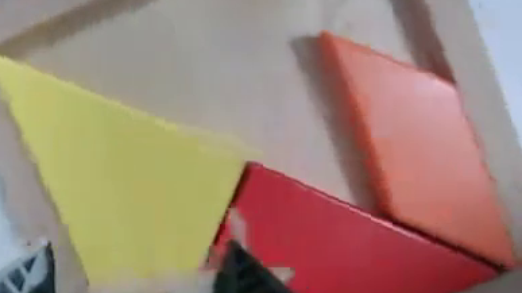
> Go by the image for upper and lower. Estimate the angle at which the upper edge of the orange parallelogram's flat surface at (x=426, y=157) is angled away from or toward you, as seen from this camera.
6° toward me
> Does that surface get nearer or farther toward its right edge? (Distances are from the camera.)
farther
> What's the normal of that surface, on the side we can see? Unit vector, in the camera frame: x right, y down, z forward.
[0.30, 0.07, -0.95]
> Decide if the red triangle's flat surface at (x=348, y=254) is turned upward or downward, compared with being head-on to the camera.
downward
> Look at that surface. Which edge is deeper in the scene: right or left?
the right edge
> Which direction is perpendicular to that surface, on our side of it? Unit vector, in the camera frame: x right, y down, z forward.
[0.23, 0.11, -0.97]
